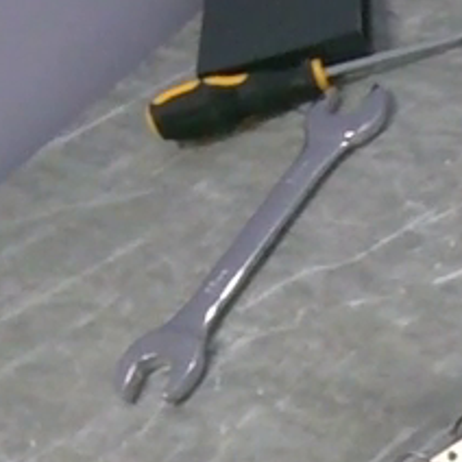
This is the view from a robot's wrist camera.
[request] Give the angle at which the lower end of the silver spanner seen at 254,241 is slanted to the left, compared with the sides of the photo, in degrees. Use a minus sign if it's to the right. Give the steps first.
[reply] Ends: lower 135,406; upper 373,78
Result: 36
